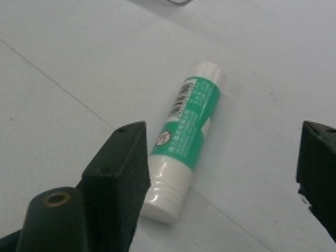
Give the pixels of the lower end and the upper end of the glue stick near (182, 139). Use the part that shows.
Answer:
(155, 219) and (209, 62)
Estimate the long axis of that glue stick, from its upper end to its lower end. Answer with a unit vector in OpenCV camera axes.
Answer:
(-0.32, 0.82, -0.48)
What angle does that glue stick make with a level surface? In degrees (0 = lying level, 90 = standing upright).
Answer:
1 degree
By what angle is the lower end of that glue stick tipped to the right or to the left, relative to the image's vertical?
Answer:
to the left by 19 degrees
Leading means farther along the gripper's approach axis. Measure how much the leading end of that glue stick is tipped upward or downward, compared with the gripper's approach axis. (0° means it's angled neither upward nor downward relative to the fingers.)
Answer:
upward by 40 degrees
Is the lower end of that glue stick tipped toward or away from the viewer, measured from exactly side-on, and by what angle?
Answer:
toward the viewer by 30 degrees
